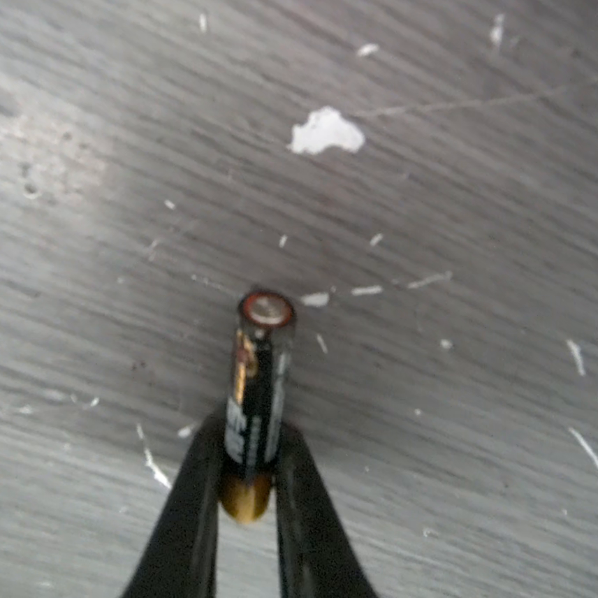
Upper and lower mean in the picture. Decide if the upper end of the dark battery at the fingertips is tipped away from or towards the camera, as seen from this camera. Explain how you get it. Ends: upper (267, 291); lower (243, 522)
Axis, lower to upper (right, down, forward): (0.12, -0.85, -0.51)
Result: Towards the camera.
